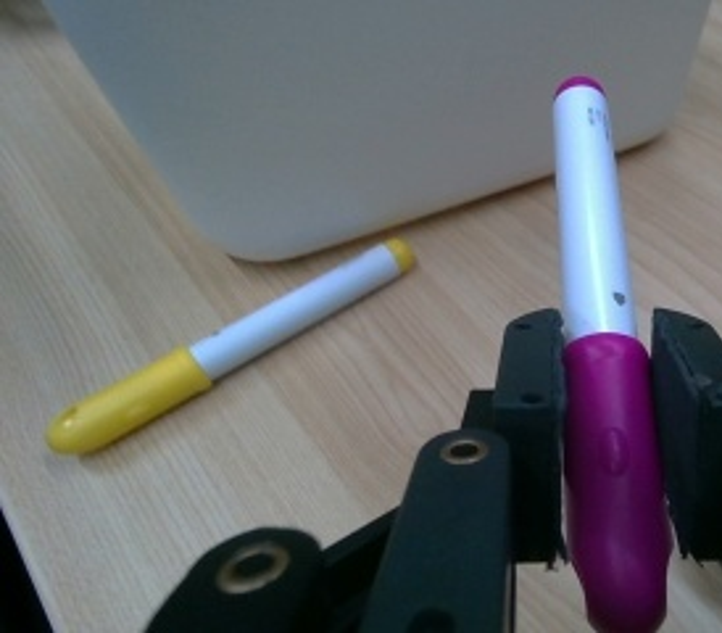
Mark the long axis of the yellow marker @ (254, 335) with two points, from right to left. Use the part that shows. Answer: (410, 247) and (50, 448)
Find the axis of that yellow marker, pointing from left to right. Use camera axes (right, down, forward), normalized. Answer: (0.83, -0.52, 0.20)
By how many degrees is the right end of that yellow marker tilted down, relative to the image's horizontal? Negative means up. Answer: -29
